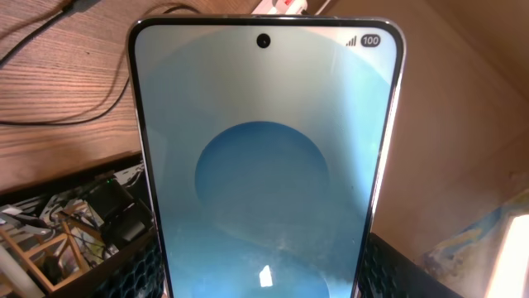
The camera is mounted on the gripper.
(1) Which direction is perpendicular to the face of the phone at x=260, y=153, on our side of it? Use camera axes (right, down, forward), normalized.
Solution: (-0.02, 0.37, -0.93)
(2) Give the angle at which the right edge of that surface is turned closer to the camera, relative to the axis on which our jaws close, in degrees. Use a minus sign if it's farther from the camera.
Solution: 1
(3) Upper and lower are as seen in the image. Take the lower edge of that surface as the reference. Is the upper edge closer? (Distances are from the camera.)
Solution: yes
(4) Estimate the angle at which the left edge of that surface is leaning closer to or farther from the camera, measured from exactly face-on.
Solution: farther from the camera by 2°
